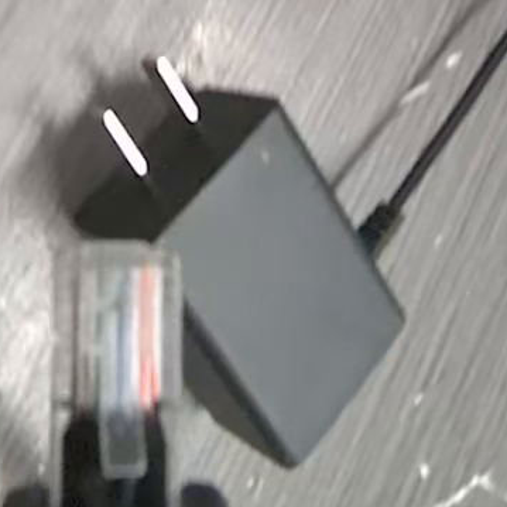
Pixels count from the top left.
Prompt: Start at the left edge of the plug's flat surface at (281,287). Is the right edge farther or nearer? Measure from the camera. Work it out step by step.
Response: Normal (right, down, forward): x=0.59, y=0.20, z=-0.78
Result: farther

